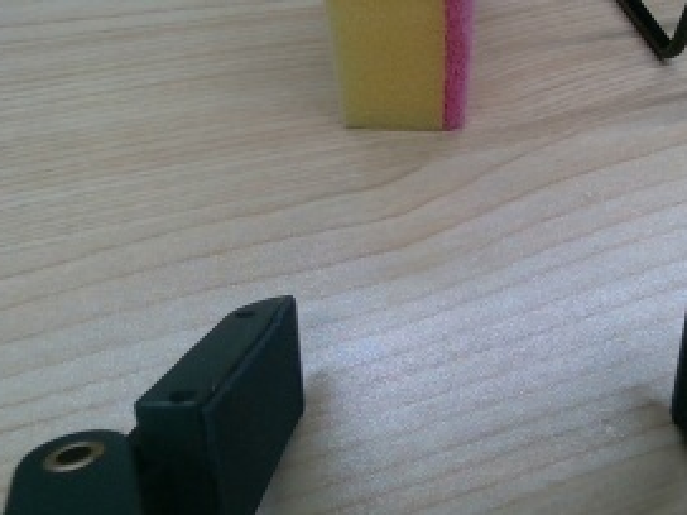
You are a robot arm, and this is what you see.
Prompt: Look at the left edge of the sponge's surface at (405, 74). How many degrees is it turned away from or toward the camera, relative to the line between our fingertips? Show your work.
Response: Normal (right, down, forward): [-0.15, 0.83, -0.53]
Line between the fingertips: [0.99, 0.00, -0.17]
Result: 4° away.

